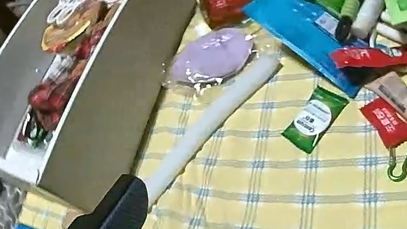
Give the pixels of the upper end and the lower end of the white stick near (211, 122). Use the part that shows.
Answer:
(281, 47) and (142, 197)
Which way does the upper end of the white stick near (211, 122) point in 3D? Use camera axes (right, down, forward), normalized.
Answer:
(0.68, -0.73, 0.02)
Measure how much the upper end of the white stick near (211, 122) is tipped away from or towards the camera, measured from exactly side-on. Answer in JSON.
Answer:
{"direction": "away", "degrees": 1}
